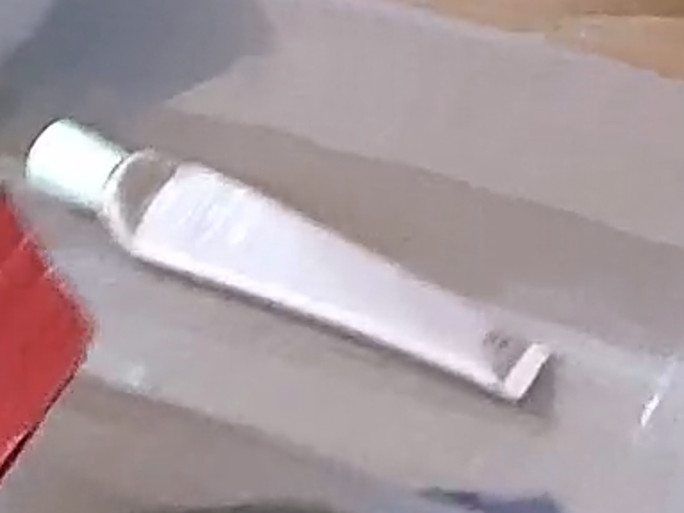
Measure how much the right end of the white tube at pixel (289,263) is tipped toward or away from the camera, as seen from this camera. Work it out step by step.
Ends: right (543,386); left (28,152)
Axis, left to right (right, down, forward): x=0.89, y=0.39, z=-0.24
Result: toward the camera by 17°
